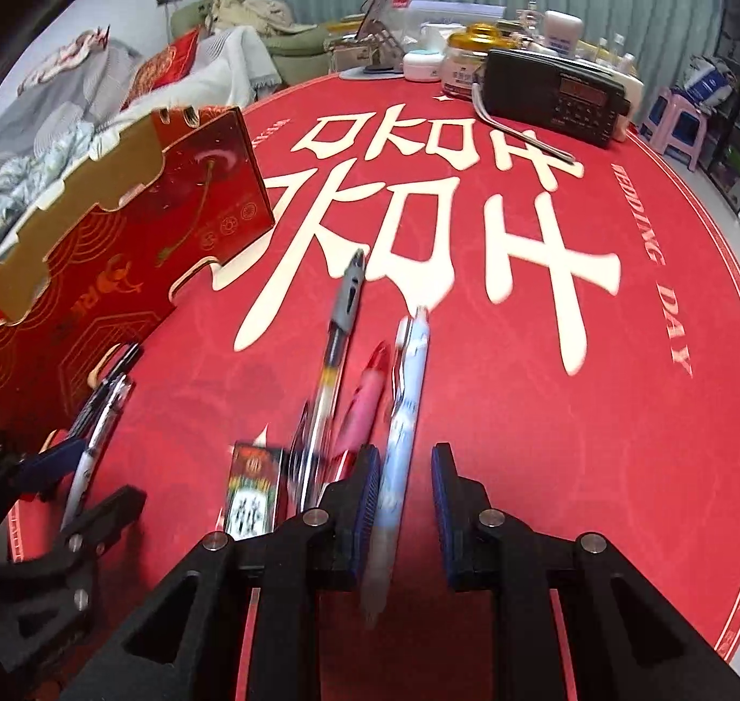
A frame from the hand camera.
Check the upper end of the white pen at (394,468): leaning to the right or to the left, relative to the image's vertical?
Right.
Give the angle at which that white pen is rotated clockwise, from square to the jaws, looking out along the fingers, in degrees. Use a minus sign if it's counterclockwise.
10
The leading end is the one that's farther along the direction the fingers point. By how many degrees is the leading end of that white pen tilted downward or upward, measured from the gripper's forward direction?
53 degrees up.
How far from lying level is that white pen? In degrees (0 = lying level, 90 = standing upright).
4 degrees.
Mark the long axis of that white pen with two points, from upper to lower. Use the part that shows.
(419,306) and (370,627)
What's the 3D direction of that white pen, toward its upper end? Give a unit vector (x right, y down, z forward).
(0.18, -0.89, 0.41)
